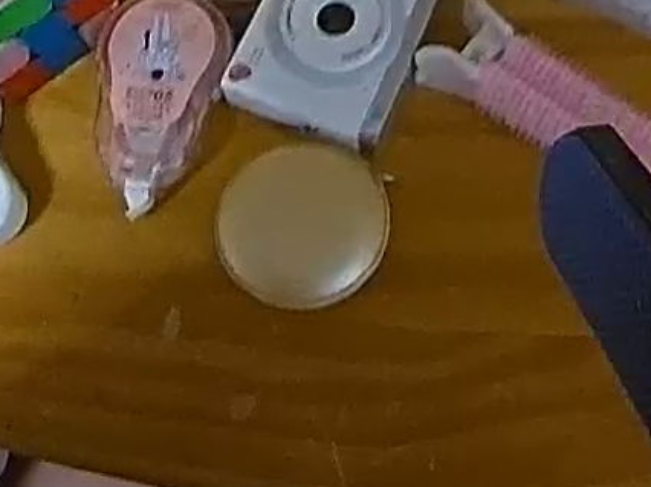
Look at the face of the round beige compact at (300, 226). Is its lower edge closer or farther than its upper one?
closer
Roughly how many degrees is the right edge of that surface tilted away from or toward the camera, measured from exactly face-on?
7 degrees toward
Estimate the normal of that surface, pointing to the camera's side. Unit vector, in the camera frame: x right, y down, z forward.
[-0.09, -0.23, -0.97]
